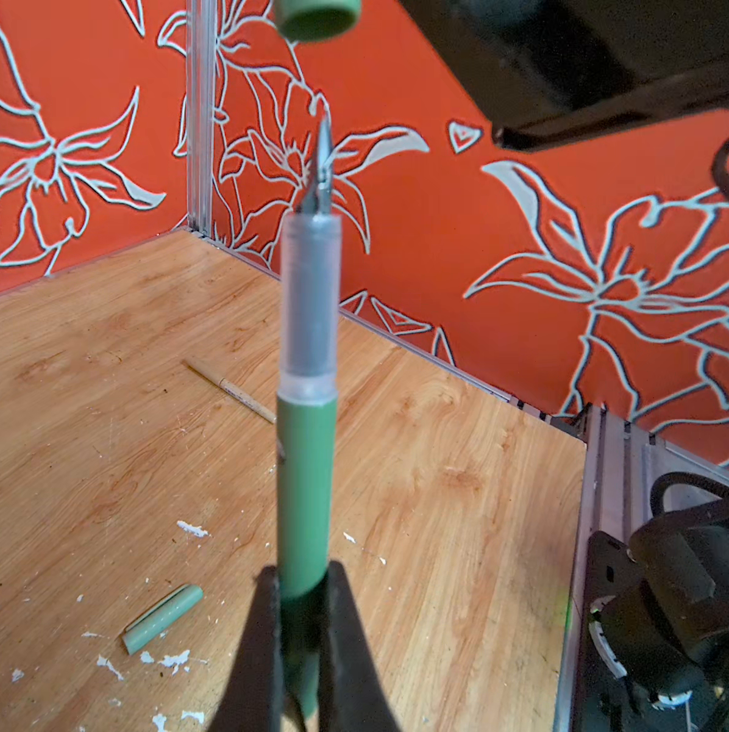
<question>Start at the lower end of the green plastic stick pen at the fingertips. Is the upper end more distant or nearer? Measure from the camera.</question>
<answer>nearer</answer>
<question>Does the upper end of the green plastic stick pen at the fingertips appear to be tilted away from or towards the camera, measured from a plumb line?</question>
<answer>away from the camera</answer>
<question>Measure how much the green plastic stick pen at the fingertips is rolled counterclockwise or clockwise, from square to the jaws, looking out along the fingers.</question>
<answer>clockwise by 1 degree</answer>
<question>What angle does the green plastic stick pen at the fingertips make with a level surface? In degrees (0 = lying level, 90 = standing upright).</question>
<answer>63 degrees</answer>
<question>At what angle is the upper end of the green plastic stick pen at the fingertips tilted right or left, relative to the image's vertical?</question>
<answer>right by 1 degree</answer>
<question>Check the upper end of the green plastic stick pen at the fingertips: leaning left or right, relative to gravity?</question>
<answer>left</answer>
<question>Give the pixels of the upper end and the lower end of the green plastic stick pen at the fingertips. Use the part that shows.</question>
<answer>(313,115) and (299,716)</answer>
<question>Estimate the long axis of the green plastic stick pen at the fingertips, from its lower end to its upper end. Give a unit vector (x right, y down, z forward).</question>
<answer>[0.06, -0.96, -0.26]</answer>
